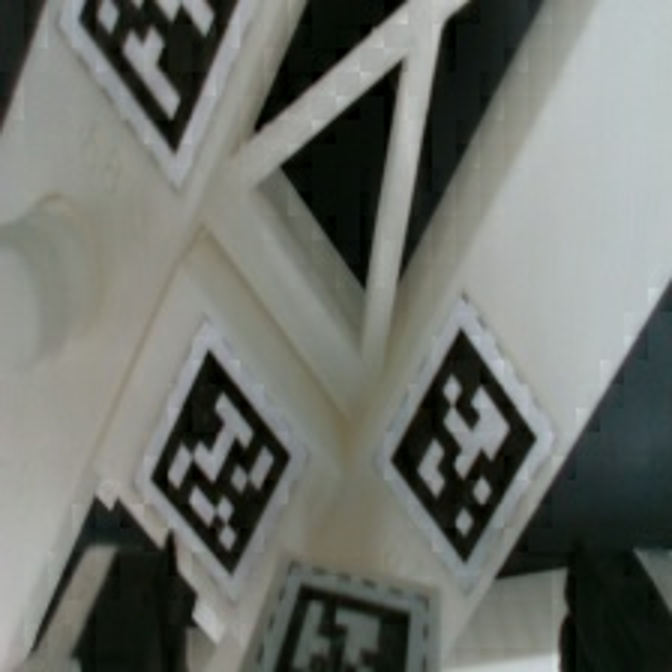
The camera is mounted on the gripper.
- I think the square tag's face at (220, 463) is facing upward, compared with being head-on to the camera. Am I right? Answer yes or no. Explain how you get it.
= Normal (right, down, forward): (0.00, 0.29, -0.96)
Result: No.
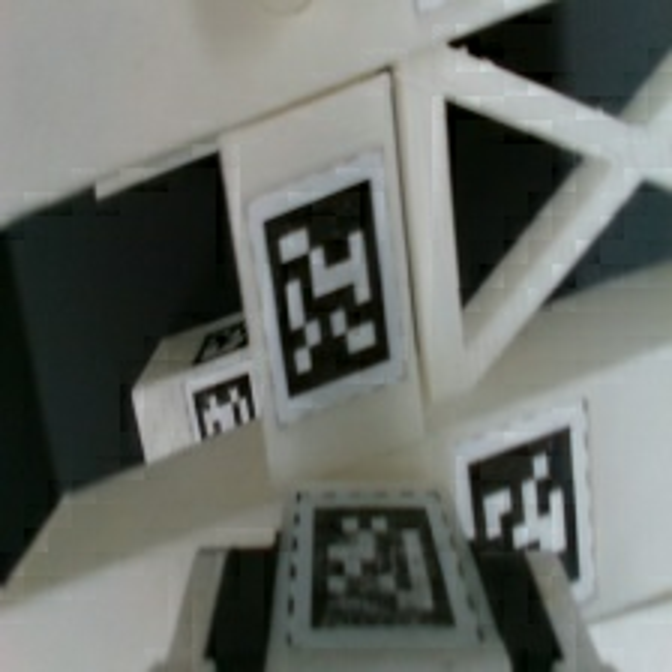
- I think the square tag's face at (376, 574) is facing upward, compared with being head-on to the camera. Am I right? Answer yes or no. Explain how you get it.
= Normal (right, down, forward): (0.01, -0.96, -0.27)
Result: Yes.
